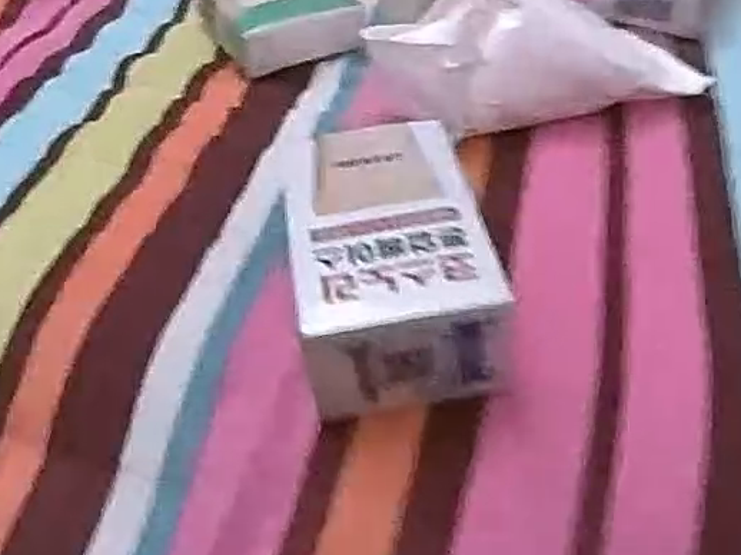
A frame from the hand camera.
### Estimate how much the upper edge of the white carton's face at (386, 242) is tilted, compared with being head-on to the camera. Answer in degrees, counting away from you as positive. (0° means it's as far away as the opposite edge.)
49

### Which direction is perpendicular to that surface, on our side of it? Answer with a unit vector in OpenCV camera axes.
x=-0.10, y=-0.73, z=-0.68

